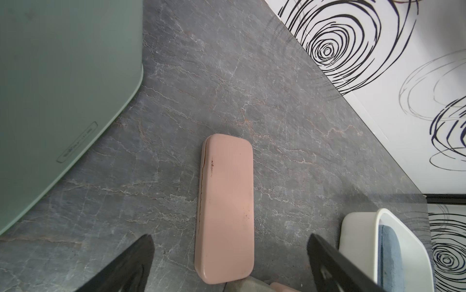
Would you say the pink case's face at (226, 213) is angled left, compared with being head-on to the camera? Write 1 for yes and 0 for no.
0
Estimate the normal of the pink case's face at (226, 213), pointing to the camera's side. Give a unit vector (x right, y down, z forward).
(0.45, -0.22, -0.86)
